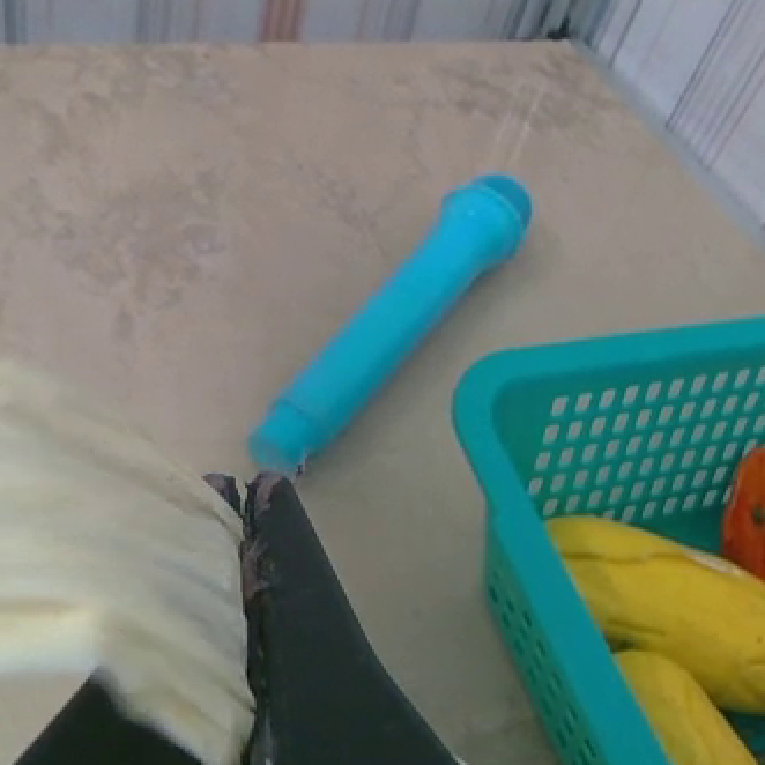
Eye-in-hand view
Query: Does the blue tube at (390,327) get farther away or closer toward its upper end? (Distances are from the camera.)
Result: farther away
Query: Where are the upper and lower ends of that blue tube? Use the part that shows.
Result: (522,185) and (259,467)
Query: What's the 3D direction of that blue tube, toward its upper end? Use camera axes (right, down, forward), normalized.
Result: (0.53, -0.60, 0.59)
